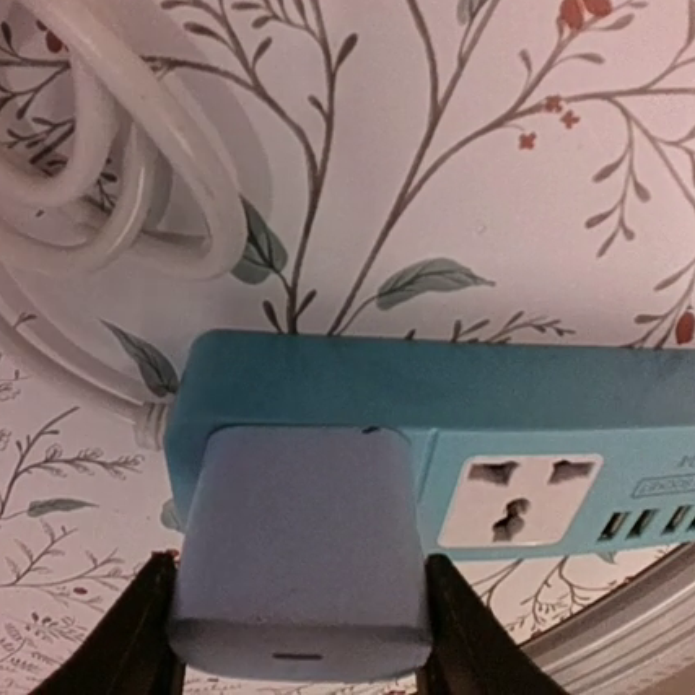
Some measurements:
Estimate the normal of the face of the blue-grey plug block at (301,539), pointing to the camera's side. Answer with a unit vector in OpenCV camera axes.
[0.07, -0.79, -0.61]

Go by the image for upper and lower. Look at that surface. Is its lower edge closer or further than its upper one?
closer

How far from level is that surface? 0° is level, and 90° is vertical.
88 degrees

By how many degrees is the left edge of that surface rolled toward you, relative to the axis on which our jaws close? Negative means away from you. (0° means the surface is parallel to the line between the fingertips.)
1

